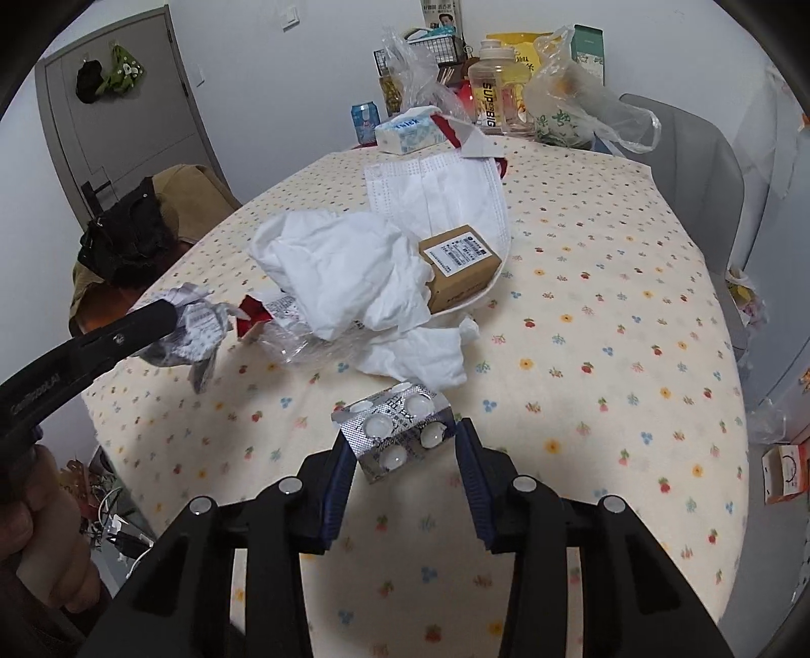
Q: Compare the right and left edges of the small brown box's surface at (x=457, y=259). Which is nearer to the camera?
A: Left
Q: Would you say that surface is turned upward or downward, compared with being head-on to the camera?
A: Up
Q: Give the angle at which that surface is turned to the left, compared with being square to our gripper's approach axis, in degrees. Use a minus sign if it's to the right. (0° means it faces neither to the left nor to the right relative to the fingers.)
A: -11
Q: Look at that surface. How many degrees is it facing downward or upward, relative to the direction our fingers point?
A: Up by 41°
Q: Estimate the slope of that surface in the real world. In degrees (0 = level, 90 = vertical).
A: 24°
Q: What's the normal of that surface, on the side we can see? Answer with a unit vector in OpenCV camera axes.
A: x=0.15, y=-0.48, z=-0.86
